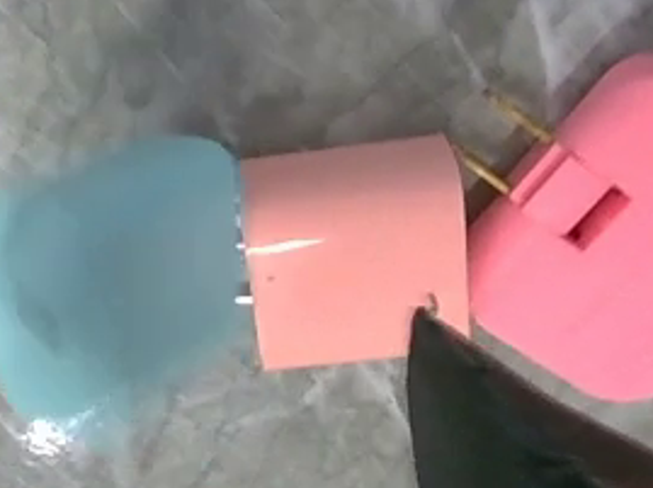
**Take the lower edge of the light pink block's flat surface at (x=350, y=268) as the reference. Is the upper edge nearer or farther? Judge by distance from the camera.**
Nearer.

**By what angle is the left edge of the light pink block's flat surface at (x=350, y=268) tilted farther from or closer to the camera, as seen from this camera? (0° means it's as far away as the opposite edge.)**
Closer to the camera by 4 deg.

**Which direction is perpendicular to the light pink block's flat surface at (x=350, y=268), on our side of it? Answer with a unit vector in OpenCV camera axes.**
[0.04, 0.45, -0.89]

